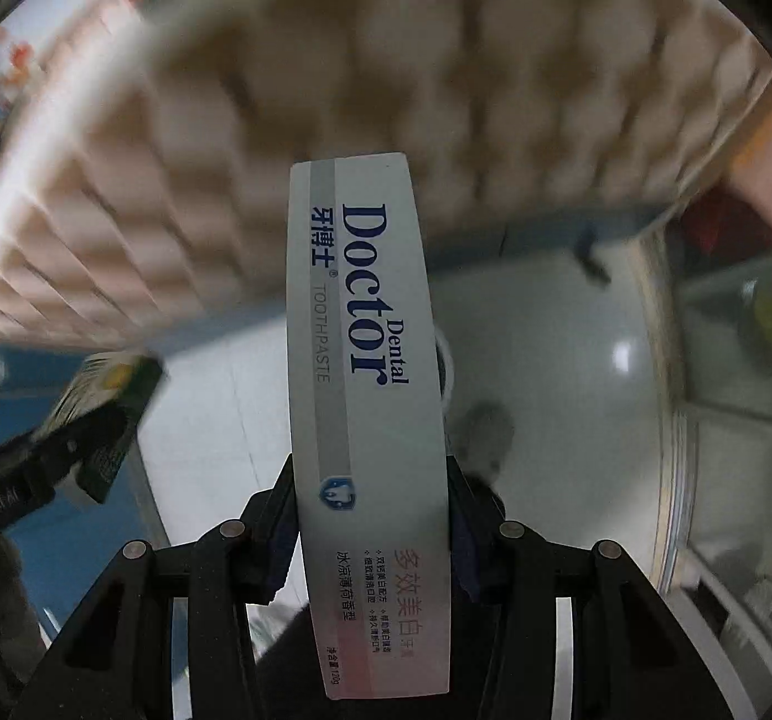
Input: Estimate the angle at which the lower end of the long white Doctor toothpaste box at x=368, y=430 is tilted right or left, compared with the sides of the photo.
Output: 3° right.
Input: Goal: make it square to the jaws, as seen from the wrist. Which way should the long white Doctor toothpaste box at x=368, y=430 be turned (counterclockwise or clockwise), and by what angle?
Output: Turn it 4° clockwise.
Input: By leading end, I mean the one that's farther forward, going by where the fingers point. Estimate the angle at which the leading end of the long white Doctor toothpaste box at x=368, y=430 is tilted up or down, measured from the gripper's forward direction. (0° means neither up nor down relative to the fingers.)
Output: 65° up.
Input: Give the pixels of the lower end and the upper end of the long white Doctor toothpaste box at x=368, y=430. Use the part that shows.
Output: x=384, y=701 and x=355, y=155
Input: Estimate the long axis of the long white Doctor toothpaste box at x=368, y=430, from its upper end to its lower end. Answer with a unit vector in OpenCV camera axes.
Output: (0.06, 0.98, -0.21)
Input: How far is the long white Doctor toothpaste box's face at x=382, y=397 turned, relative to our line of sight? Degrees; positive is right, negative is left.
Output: 3
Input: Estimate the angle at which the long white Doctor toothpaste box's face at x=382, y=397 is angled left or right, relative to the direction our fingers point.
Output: 1° right.
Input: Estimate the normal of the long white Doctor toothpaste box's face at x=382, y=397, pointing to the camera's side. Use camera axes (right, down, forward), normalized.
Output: (0.06, -0.21, -0.98)
